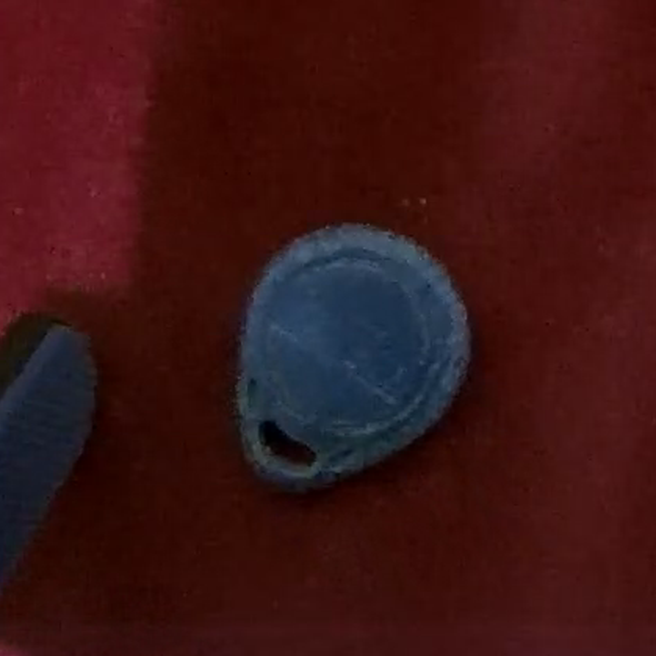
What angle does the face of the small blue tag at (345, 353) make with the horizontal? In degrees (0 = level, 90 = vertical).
4°
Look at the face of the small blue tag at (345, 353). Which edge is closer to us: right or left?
right
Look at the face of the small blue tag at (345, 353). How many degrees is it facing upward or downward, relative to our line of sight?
2° up
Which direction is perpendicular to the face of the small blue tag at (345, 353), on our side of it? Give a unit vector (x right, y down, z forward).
(-0.17, -0.06, -0.98)
